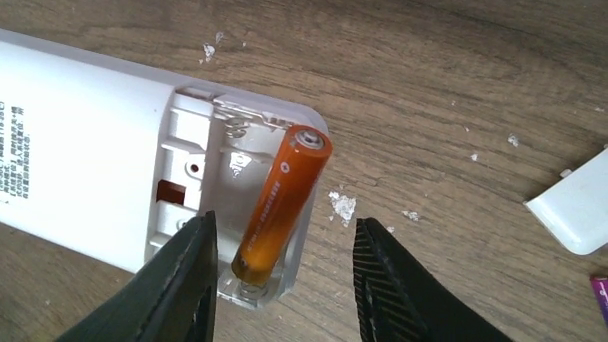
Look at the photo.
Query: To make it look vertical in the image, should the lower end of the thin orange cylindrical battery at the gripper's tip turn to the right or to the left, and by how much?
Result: Turn it right by 23°.
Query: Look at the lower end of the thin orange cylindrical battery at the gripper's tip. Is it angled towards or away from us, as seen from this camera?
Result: Away.
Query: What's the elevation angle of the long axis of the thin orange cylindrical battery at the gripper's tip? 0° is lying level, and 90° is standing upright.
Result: 13°.
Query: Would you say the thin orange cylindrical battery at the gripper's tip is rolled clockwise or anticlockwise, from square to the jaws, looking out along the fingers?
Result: Clockwise.
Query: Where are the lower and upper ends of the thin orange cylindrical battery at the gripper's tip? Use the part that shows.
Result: (246, 283) and (312, 128)
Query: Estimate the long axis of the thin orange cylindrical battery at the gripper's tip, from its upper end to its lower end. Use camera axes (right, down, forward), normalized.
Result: [-0.37, 0.85, 0.39]
